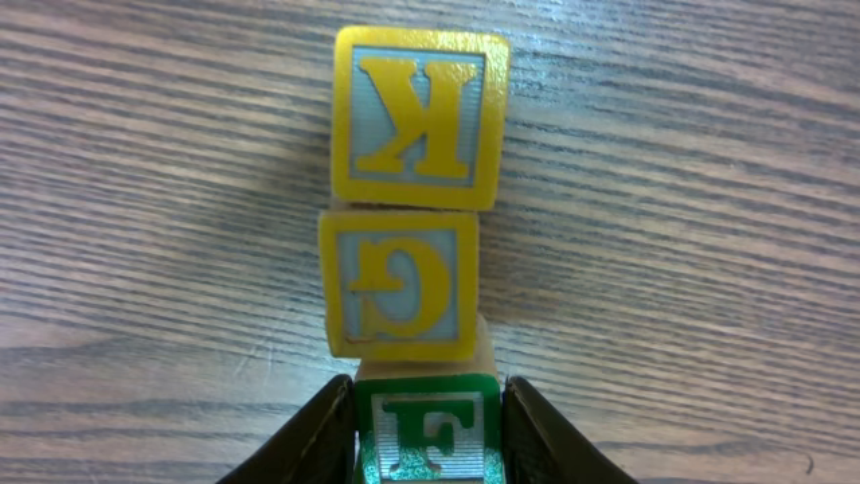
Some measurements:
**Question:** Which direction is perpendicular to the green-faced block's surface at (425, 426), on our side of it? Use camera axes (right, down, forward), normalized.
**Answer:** x=-0.03, y=0.15, z=-0.99

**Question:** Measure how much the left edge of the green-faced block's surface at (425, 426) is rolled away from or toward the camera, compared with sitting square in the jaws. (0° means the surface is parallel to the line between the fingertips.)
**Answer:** 2° away

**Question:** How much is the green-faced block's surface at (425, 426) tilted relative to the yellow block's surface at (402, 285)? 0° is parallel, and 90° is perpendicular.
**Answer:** 4°

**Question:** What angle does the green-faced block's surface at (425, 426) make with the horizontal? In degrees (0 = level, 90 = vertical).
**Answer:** 5°

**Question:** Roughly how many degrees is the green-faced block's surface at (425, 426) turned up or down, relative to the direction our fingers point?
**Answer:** 16° up

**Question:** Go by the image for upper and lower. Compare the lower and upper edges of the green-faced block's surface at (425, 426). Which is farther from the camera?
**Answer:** lower

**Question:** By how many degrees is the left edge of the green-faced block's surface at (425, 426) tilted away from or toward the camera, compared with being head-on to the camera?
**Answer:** 3° away

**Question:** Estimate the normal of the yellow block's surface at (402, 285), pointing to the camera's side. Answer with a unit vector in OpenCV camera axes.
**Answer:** x=-0.05, y=0.21, z=-0.98

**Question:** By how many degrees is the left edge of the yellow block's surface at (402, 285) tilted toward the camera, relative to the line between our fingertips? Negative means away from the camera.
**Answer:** -3

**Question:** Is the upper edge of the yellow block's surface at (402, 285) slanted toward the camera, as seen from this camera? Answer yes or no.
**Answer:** yes

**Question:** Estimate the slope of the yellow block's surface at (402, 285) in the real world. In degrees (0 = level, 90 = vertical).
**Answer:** 2°

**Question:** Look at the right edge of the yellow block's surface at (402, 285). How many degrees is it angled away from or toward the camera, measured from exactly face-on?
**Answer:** 7° toward

